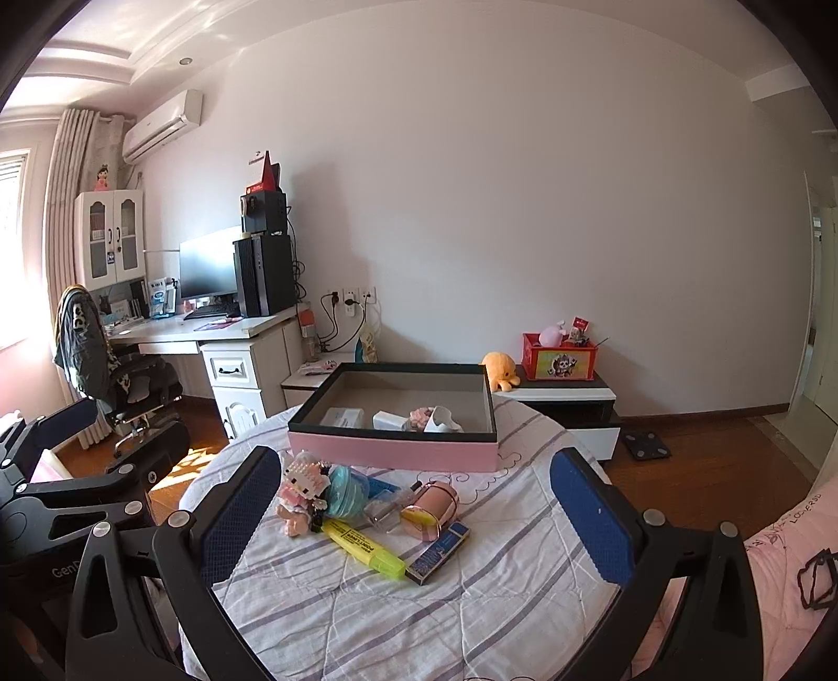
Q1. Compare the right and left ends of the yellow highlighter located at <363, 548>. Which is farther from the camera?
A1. left

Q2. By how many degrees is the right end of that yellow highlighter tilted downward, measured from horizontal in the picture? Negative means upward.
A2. 34

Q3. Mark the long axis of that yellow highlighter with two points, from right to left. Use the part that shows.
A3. <404, 574> and <324, 520>

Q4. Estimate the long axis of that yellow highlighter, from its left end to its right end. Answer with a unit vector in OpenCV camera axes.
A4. [0.80, 0.13, -0.58]

